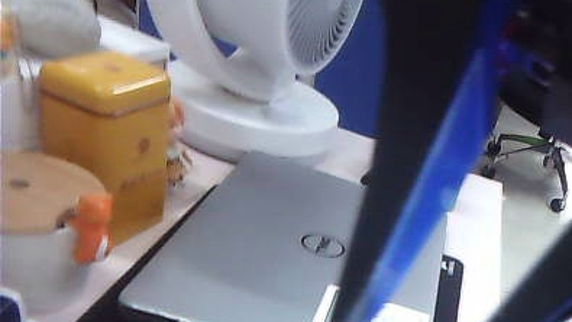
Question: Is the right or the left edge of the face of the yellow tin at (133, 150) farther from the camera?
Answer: Right

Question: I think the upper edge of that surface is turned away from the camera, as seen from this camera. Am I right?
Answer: No

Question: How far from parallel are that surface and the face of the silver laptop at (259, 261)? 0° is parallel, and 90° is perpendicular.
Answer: 89 degrees

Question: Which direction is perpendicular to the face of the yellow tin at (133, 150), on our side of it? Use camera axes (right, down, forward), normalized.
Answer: [0.85, 0.35, -0.40]

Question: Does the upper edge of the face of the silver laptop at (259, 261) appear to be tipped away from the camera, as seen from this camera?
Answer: Yes

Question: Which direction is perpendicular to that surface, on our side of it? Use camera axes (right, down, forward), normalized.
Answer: [0.19, -0.89, -0.41]

